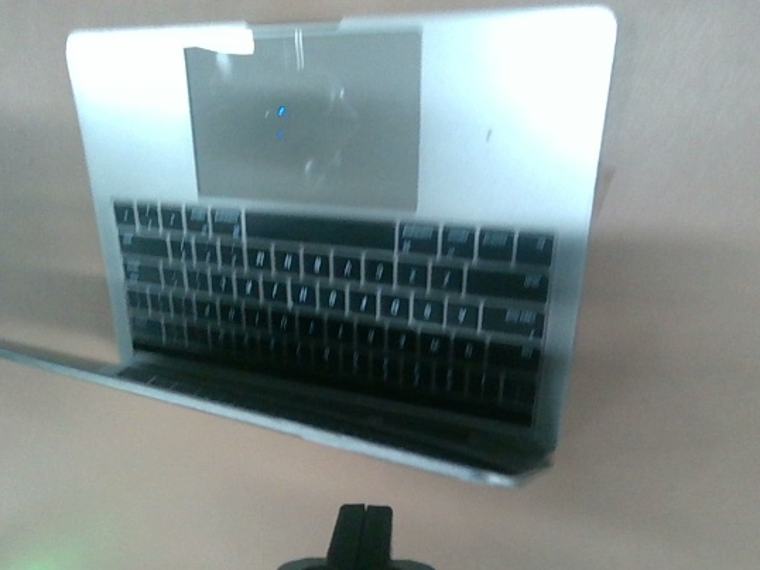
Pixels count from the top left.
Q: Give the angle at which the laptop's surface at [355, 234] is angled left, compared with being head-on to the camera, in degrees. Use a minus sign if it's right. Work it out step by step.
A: Normal (right, down, forward): [-0.39, 0.23, -0.89]
Result: 26
